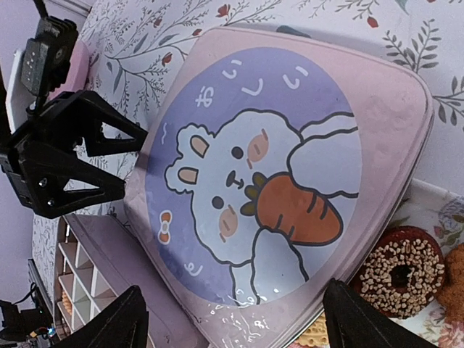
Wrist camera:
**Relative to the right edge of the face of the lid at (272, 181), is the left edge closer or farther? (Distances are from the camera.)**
farther

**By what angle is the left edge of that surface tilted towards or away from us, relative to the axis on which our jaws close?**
away from us by 36°

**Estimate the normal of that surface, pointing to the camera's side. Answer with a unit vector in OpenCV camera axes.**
x=-0.60, y=-0.17, z=-0.78

